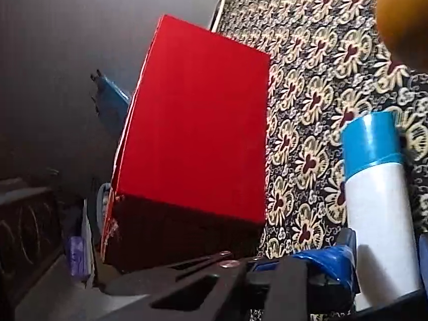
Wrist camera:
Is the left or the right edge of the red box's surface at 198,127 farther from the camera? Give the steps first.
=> Normal (right, down, forward): x=0.34, y=-0.41, z=-0.85
Result: The right edge
